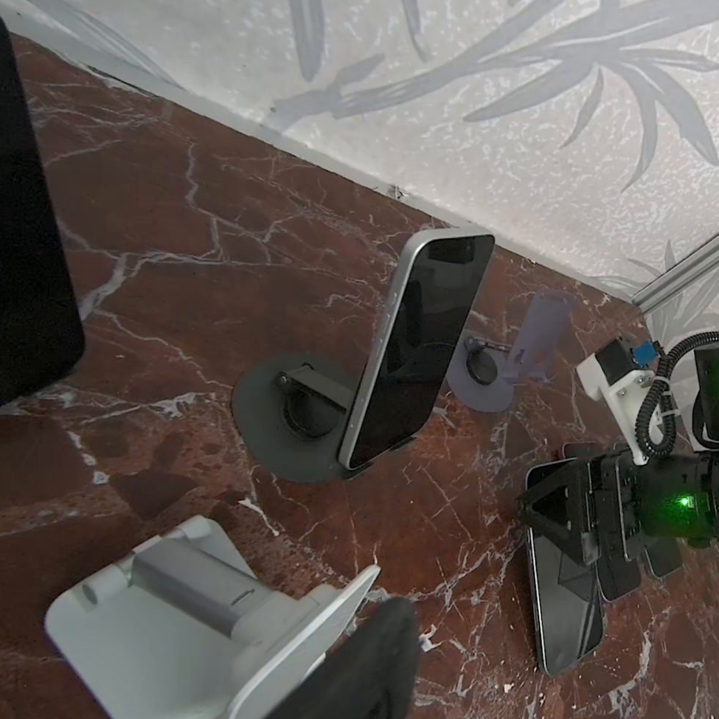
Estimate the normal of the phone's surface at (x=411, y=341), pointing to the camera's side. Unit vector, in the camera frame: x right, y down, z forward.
x=0.66, y=0.54, z=-0.52
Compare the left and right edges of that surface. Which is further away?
Right.
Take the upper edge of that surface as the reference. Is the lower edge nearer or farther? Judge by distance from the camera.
Farther.
